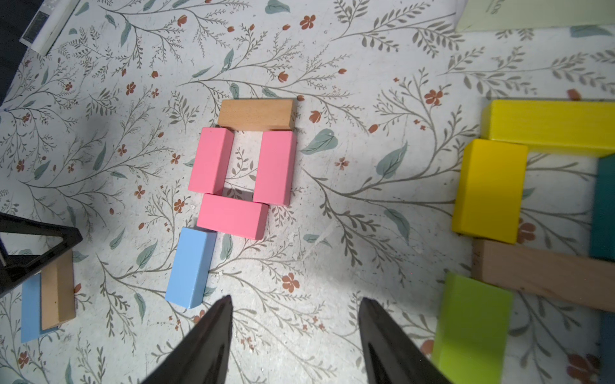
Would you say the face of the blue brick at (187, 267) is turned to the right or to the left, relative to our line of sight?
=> left
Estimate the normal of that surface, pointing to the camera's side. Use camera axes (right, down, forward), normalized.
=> x=-0.22, y=-0.20, z=-0.96
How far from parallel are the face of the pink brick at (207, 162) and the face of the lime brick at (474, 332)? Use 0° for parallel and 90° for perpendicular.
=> 2 deg
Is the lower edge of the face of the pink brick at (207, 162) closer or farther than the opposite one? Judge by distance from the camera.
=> closer
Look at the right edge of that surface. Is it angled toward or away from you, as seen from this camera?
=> toward
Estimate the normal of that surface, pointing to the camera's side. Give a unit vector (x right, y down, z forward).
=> x=-0.21, y=-0.17, z=-0.96
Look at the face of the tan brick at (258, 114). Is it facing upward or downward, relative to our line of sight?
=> up
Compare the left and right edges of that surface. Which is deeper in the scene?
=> left
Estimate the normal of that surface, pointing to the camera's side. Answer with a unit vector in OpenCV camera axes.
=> x=-0.23, y=-0.16, z=-0.96
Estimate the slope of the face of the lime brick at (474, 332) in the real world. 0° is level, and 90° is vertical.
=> 1 deg
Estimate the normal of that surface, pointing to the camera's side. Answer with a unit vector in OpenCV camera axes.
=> x=-0.24, y=-0.19, z=-0.95
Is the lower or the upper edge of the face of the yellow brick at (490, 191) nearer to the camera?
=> lower
